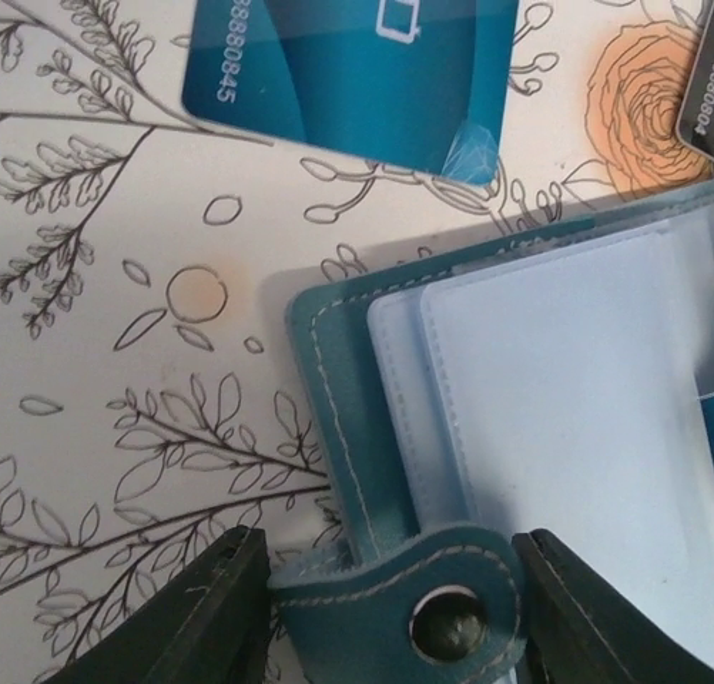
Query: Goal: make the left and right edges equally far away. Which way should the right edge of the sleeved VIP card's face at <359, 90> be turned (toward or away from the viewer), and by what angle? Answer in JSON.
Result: {"turn": "toward", "degrees": 15}
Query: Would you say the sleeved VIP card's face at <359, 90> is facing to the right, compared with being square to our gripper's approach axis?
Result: yes
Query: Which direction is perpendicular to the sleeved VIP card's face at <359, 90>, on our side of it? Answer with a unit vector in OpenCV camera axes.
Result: x=0.24, y=0.00, z=-0.97
